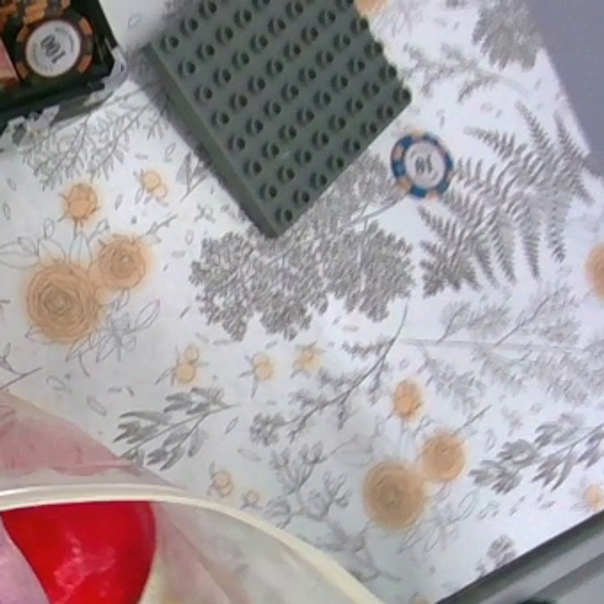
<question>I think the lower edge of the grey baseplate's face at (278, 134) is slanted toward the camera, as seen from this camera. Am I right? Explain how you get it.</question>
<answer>Normal (right, down, forward): (0.71, -0.11, -0.70)
Result: Yes</answer>
